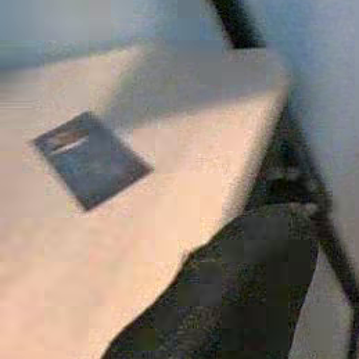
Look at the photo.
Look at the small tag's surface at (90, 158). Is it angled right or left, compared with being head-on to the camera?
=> Left.
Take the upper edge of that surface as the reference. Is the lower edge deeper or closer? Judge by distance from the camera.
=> Closer.
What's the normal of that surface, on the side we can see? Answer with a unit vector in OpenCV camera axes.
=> [-0.48, -0.69, -0.54]
